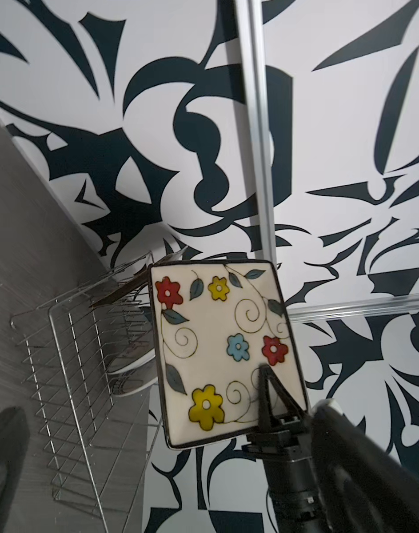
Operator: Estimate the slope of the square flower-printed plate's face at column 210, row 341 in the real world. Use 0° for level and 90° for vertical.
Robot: 53 deg
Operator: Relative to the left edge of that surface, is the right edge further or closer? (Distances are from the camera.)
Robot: further
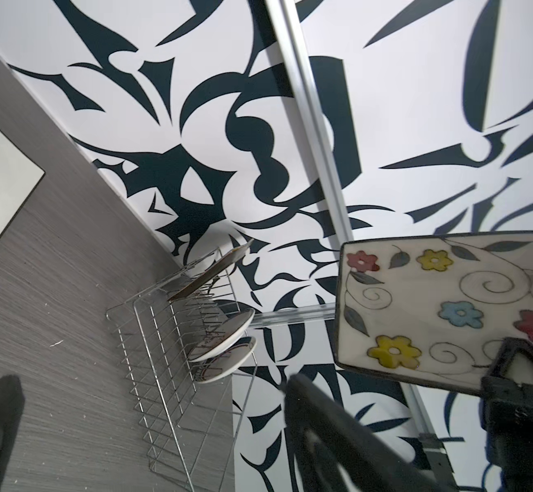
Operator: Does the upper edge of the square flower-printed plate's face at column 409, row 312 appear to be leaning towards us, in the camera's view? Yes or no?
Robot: no
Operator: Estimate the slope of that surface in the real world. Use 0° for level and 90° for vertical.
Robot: 87 deg
